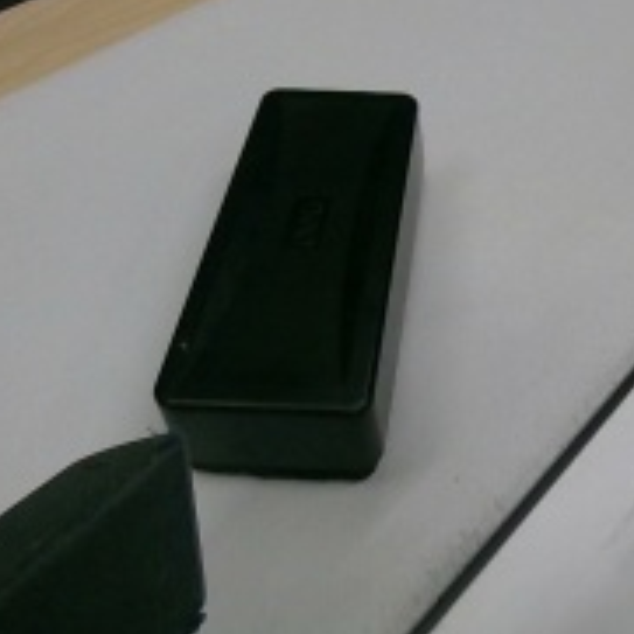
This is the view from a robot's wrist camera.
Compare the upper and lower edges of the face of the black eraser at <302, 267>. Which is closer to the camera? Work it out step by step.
Normal (right, down, forward): [-0.19, -0.64, -0.74]
Result: lower

